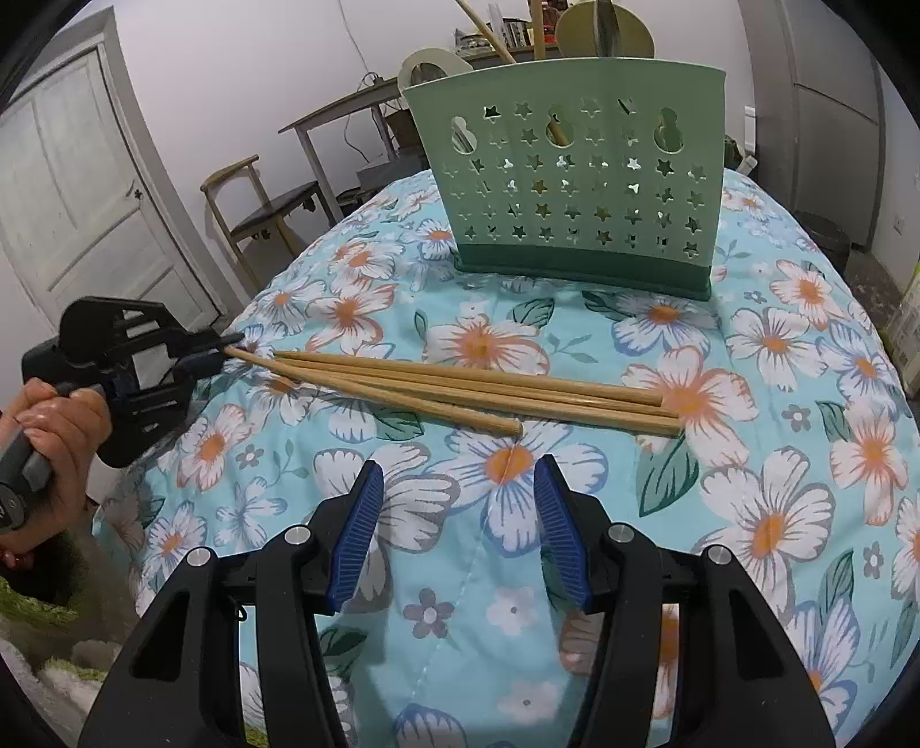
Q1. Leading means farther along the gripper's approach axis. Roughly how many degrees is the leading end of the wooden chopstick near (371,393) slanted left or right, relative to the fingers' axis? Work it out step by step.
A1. Ends: left (222,351); right (522,431)
Axis, right to left (right, down, forward): (-0.89, -0.17, 0.41)
Fingers: (-0.01, -0.24, 0.97)
Result: 63° left.

